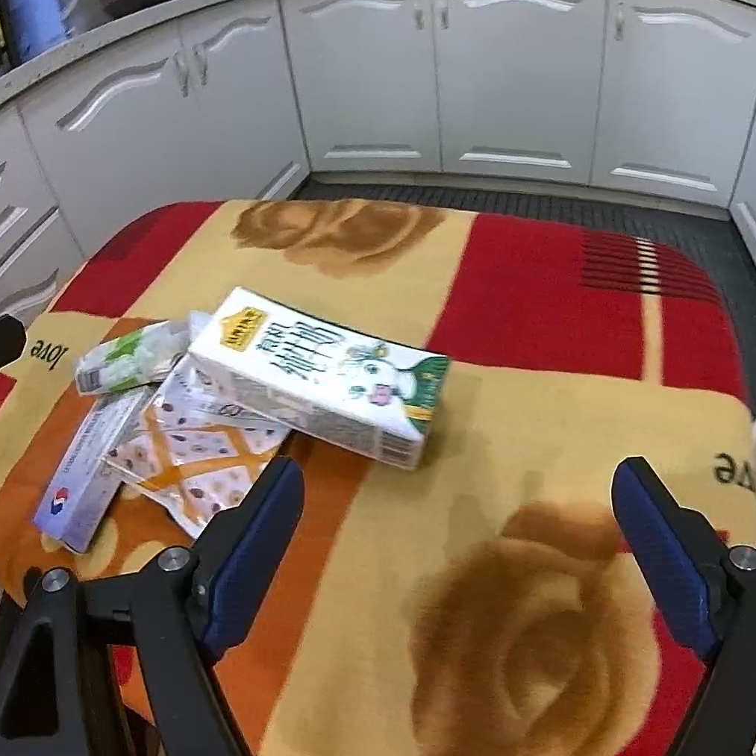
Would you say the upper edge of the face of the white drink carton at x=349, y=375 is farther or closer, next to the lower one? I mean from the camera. farther
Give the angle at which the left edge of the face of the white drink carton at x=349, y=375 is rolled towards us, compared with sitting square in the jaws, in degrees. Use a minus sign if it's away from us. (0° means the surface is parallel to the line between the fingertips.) 9
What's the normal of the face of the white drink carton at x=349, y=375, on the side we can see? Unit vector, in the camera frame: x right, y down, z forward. (0.04, -0.53, -0.85)
